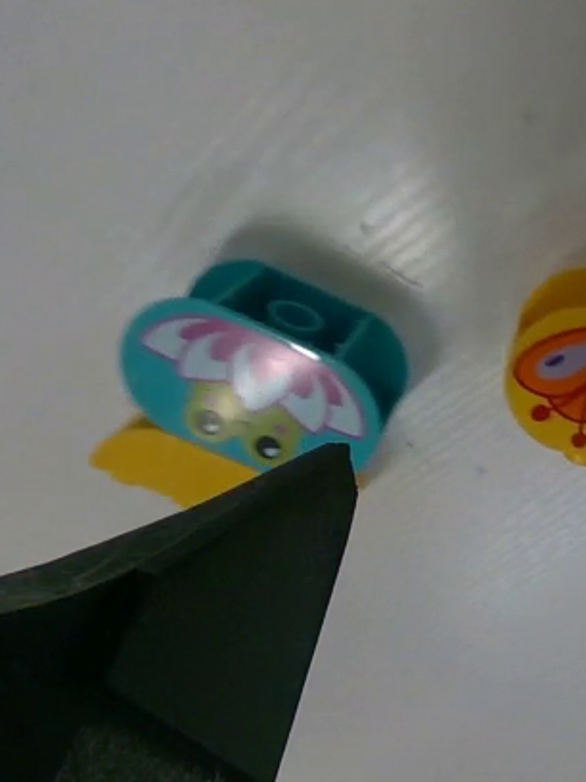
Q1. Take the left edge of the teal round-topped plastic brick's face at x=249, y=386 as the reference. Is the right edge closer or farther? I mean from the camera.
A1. closer

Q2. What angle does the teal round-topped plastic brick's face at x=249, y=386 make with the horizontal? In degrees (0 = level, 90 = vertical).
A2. 1°

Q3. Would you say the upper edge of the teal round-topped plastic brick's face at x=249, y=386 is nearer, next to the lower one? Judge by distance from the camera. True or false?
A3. true

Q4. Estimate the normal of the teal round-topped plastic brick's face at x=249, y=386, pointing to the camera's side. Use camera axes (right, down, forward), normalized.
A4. [-0.34, 0.43, -0.84]

